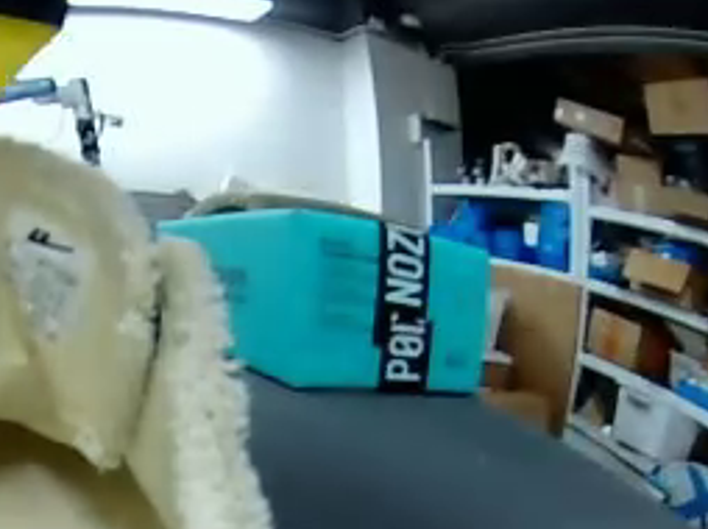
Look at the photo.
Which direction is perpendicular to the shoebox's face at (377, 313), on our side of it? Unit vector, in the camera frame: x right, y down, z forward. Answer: [0.58, 0.05, -0.81]
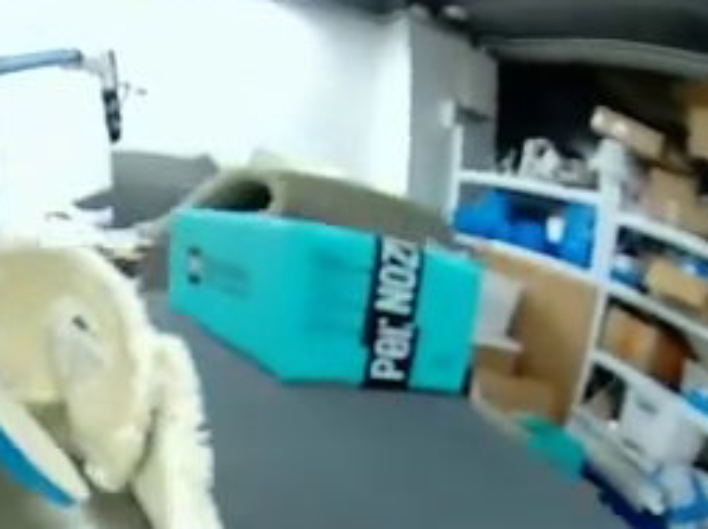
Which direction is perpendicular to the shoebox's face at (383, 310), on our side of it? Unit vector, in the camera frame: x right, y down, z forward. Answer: [0.54, 0.14, -0.83]
